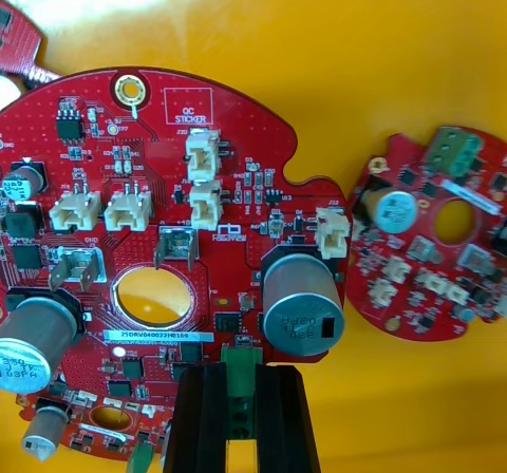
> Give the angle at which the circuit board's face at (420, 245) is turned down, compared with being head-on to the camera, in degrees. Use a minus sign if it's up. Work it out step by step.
Normal (right, down, forward): x=0.12, y=0.32, z=-0.94
Result: 22
